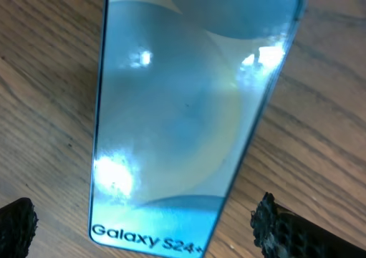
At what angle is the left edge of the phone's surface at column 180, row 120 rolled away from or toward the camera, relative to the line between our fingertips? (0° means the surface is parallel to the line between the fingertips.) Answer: 6° away
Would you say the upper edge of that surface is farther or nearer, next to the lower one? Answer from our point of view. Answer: Nearer
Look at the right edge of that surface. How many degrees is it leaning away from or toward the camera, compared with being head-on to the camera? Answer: 1° away
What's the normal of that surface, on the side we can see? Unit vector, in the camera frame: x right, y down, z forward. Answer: (0.02, 0.41, -0.91)
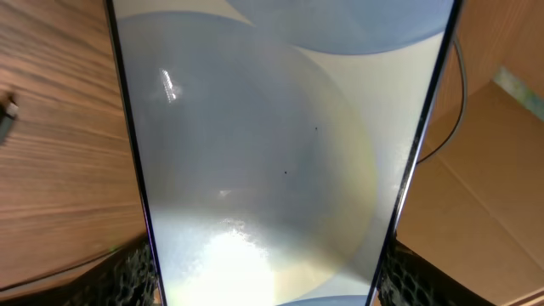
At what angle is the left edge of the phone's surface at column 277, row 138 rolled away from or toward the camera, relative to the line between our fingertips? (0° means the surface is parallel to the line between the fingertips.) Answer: 1° toward
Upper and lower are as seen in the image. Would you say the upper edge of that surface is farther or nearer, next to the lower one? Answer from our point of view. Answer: Nearer
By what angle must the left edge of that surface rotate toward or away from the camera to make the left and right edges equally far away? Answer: Turn it 2° away from the camera
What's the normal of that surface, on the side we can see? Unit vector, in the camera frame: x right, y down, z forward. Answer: (0.02, 0.41, -0.91)
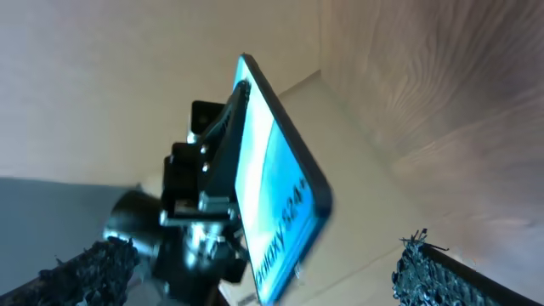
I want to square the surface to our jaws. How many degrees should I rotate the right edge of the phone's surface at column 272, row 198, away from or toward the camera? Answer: Turn it 69° away from the camera
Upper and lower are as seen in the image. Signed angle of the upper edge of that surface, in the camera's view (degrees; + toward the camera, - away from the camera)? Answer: 0
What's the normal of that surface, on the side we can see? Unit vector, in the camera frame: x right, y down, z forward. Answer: (-0.93, -0.06, -0.37)
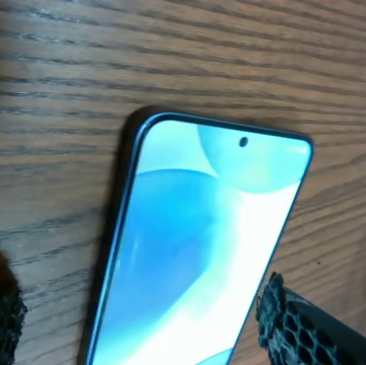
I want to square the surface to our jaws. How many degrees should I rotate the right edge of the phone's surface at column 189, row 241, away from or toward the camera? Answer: Turn it 27° toward the camera
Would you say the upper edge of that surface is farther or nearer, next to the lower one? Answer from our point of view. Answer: Nearer
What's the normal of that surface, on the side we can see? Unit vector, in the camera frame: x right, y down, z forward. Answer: (0.54, 0.39, -0.75)
